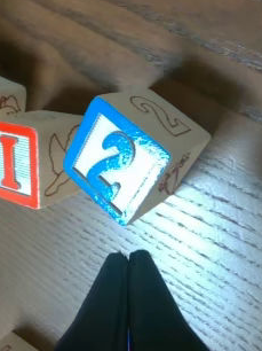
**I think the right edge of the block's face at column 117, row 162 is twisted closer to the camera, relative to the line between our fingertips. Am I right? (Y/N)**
Y

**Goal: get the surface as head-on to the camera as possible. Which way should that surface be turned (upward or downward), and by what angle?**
Turn it 16° up.

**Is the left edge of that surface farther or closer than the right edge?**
Farther.

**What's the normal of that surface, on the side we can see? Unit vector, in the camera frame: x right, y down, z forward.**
x=-0.52, y=0.25, z=-0.82

